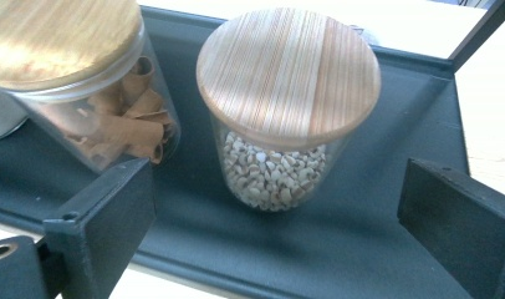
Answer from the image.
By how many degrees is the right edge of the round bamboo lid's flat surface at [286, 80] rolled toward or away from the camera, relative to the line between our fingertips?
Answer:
Toward by 1°
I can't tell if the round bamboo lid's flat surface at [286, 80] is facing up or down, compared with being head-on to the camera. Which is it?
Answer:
Up
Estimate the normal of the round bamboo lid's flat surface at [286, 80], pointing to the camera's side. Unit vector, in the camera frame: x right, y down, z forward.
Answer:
x=0.00, y=-0.48, z=-0.88
